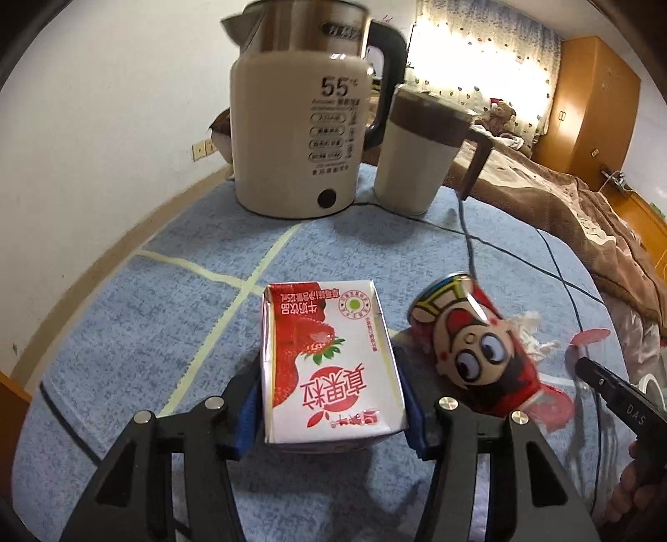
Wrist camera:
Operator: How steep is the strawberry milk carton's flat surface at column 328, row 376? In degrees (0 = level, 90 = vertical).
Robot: 4 deg
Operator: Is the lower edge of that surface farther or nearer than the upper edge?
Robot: nearer
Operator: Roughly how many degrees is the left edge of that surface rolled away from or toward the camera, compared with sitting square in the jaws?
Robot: toward by 2 deg
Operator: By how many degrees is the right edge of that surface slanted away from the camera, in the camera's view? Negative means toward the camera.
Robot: 2
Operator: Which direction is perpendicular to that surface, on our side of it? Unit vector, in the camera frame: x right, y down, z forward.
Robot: (0.05, -0.70, -0.71)
